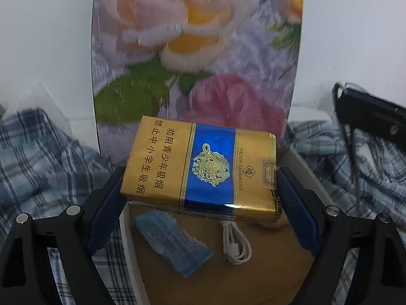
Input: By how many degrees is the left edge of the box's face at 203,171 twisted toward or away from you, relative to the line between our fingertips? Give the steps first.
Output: Normal (right, down, forward): (0.10, -0.47, -0.88)
Line between the fingertips: (1.00, 0.00, 0.01)
Result: toward by 5 deg
